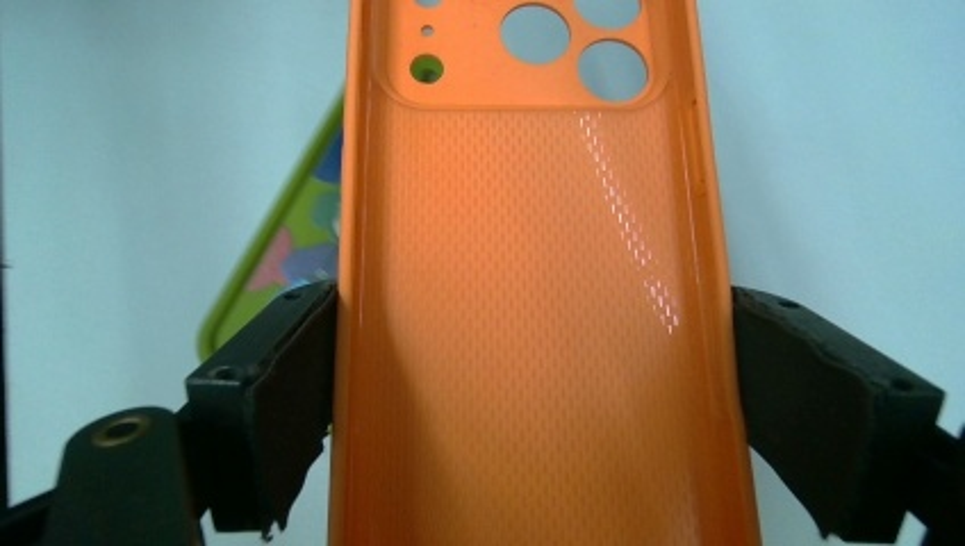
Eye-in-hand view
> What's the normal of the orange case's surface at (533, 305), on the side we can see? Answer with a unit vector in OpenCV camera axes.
x=0.03, y=-0.18, z=-0.98
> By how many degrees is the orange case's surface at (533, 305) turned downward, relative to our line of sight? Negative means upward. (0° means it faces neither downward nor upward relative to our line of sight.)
-7
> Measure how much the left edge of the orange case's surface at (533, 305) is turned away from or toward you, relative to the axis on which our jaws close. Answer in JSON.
{"direction": "toward", "degrees": 1}
